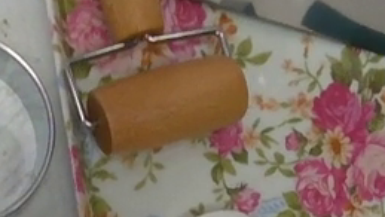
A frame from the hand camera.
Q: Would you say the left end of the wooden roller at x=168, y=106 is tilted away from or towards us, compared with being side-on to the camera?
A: towards
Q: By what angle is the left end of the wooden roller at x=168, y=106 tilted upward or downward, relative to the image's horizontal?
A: 16° down
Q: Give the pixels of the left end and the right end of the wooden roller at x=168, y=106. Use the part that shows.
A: x=92, y=128 and x=246, y=83
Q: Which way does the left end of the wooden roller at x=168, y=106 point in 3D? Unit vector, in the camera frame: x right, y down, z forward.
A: x=-0.89, y=0.26, z=-0.38
